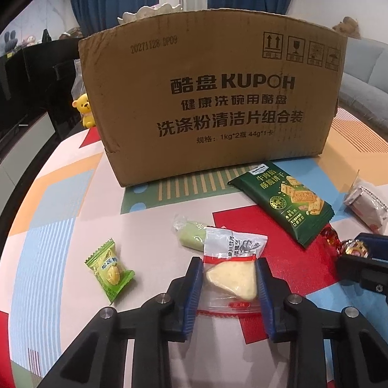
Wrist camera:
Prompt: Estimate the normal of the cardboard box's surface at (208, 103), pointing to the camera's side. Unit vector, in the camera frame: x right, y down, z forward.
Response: [0.14, 0.68, -0.72]

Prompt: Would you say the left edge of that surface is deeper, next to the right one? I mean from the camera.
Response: no

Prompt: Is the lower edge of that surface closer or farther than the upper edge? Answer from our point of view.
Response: farther

